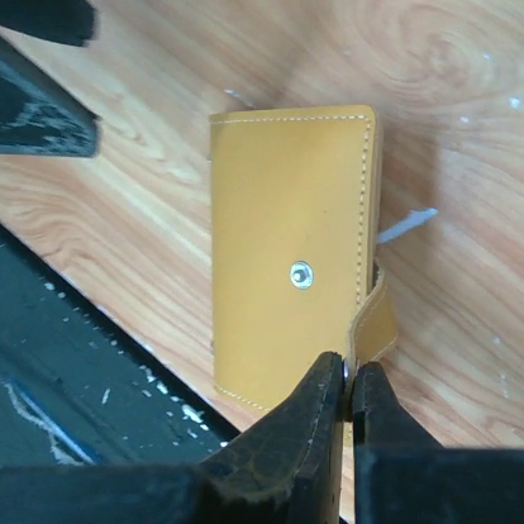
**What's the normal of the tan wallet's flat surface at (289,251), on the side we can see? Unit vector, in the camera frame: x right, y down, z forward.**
(-0.70, 0.06, -0.72)

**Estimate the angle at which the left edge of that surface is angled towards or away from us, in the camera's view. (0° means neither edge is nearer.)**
away from us by 41 deg

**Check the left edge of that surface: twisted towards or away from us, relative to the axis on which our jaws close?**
away from us

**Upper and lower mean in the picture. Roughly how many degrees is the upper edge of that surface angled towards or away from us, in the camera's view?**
towards us by 3 deg

